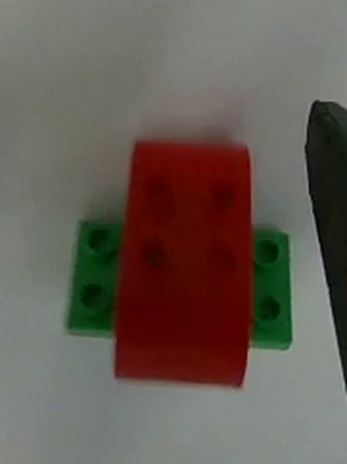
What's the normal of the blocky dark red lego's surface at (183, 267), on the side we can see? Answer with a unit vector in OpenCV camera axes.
[0.05, -0.16, -0.99]
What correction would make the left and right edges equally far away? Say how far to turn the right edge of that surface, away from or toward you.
Turn it toward me by 4°
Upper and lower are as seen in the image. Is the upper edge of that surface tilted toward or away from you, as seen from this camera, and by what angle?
Away from me by 7°
